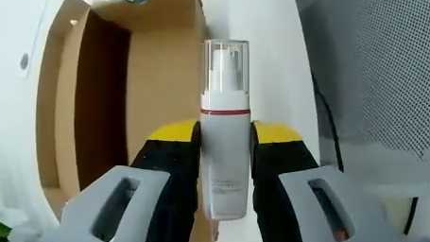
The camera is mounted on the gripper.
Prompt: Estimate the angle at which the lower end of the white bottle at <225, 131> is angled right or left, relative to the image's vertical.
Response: 0°

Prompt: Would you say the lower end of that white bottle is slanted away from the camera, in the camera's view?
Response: Yes

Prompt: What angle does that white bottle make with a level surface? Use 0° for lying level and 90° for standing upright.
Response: 10°

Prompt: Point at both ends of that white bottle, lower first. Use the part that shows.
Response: <224, 219> and <225, 40>

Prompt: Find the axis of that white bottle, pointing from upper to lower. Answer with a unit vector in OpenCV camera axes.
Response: (0.00, 0.98, 0.18)

